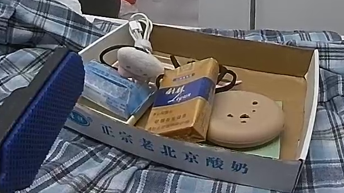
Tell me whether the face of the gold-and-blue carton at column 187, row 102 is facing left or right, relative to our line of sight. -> left
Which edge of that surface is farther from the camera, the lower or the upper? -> the upper edge
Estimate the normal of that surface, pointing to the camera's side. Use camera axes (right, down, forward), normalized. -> x=-0.54, y=-0.66, z=-0.52
